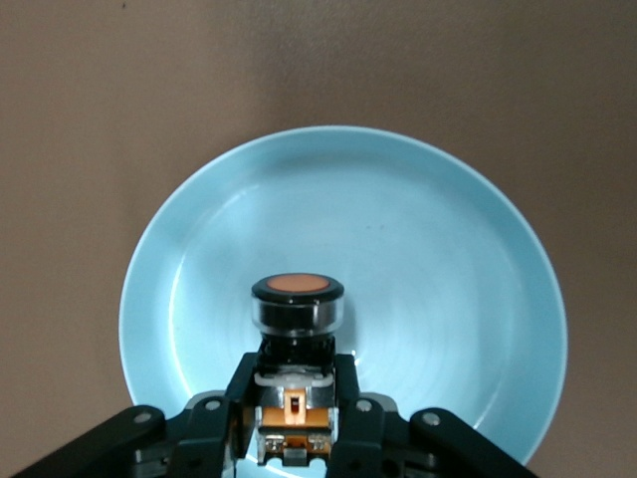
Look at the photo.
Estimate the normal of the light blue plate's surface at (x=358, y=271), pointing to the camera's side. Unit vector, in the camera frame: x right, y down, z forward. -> x=-0.08, y=0.17, z=-0.98
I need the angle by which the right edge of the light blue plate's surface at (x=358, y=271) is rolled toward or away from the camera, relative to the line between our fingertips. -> Toward by 4°.
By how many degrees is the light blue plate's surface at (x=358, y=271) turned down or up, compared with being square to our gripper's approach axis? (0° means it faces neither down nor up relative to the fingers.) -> Down by 6°.
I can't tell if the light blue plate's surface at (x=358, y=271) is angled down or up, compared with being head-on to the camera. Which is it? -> Down.
